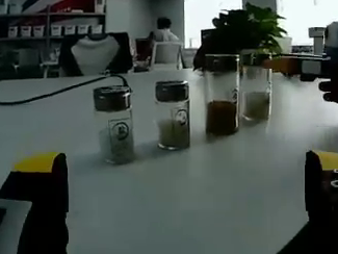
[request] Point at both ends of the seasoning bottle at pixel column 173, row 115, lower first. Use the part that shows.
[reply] column 175, row 149 and column 171, row 81
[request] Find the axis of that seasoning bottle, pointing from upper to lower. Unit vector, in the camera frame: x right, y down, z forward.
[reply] [0.06, 0.96, 0.29]
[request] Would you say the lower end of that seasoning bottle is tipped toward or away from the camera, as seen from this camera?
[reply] Away
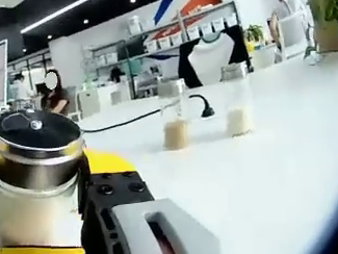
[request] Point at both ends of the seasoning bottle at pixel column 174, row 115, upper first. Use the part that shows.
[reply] column 171, row 80 and column 175, row 149
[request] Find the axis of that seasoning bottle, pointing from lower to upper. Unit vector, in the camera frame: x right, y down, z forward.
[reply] [-0.08, -0.97, -0.23]
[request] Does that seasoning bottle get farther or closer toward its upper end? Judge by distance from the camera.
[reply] Closer
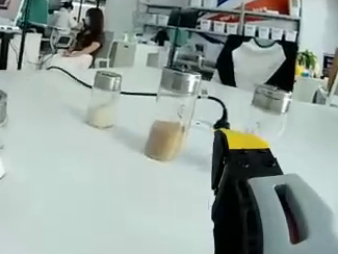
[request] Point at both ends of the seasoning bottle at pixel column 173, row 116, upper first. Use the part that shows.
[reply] column 184, row 70 and column 159, row 160
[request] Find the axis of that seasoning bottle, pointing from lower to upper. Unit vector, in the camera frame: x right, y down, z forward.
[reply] [0.24, -0.91, -0.33]
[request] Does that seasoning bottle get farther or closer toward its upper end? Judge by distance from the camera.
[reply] Closer
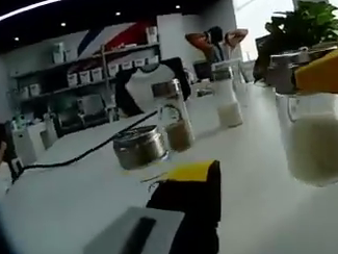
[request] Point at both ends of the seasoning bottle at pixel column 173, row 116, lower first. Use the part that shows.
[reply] column 185, row 150 and column 164, row 81
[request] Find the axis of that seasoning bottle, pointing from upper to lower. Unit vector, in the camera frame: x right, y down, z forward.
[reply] [0.29, 0.94, 0.16]
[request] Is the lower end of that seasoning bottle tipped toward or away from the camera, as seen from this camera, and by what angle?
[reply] 7° away
